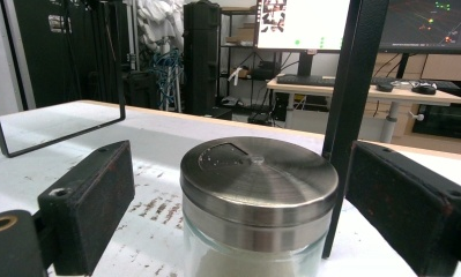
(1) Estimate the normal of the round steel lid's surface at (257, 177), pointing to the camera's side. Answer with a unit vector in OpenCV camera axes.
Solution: (0.05, -0.94, -0.35)
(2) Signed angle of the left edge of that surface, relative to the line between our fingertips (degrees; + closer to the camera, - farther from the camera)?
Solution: 1
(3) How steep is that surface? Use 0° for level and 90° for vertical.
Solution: 1 deg
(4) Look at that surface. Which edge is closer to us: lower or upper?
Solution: The lower edge
